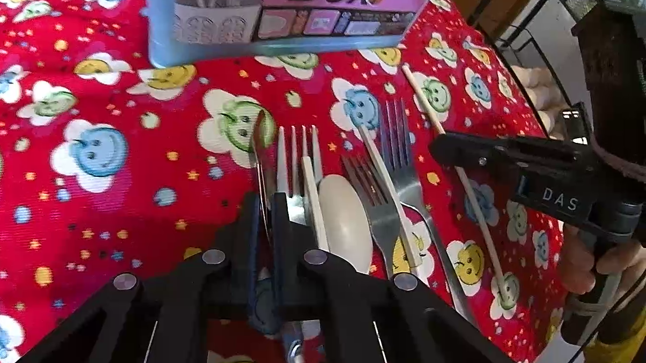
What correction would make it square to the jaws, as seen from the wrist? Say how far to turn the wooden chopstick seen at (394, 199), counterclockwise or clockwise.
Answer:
turn it 21° clockwise
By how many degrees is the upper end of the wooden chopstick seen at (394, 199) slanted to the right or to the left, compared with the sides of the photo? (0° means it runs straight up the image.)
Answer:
22° to the left
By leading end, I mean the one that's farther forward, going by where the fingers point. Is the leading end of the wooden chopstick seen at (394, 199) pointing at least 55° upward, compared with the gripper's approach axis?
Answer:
no
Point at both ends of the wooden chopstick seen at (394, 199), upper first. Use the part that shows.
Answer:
(361, 124) and (421, 275)
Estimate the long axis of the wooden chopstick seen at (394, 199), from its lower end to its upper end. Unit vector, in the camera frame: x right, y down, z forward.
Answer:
[-0.34, -0.91, 0.22]
